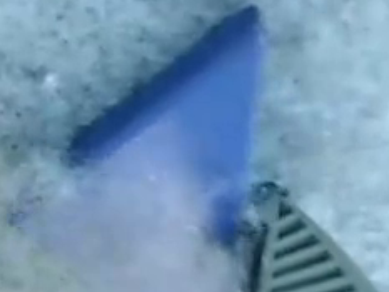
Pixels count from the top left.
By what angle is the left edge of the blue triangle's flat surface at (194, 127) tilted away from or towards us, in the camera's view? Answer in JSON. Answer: {"direction": "towards", "degrees": 1}
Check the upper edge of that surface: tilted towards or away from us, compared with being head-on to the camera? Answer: Towards.
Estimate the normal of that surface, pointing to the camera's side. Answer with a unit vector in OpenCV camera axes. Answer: x=0.01, y=0.66, z=-0.75
